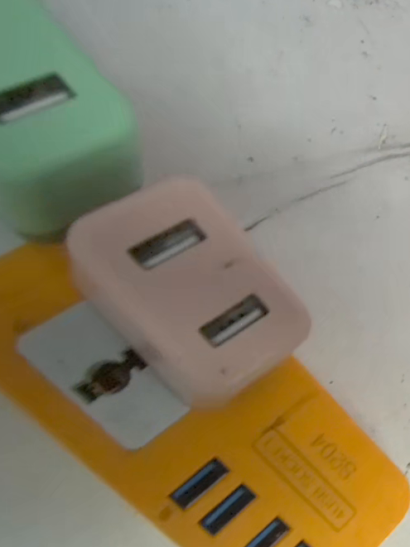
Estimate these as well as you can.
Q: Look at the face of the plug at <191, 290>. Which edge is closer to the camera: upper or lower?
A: lower
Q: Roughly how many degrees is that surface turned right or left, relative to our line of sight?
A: 1 deg right
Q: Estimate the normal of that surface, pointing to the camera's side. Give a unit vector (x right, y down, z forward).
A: [0.04, -0.22, -0.98]
